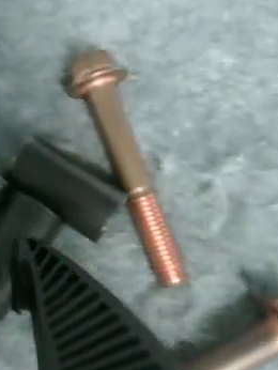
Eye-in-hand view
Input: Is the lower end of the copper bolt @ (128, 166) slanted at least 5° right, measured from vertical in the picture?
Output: yes
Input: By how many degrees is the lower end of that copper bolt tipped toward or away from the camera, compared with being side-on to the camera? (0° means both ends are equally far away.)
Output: toward the camera by 6°
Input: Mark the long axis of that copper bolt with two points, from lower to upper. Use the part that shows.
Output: (174, 285) and (86, 53)
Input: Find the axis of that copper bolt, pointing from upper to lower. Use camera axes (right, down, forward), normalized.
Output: x=0.34, y=0.94, z=-0.06
